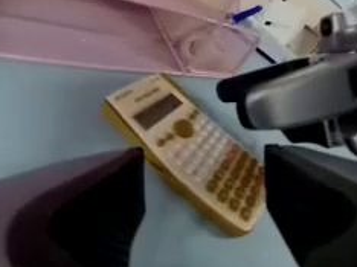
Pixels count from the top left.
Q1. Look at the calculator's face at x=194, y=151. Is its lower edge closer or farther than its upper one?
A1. closer

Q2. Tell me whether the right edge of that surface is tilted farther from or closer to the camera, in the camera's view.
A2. farther

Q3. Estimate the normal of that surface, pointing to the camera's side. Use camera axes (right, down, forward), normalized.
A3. (0.40, -0.58, -0.71)

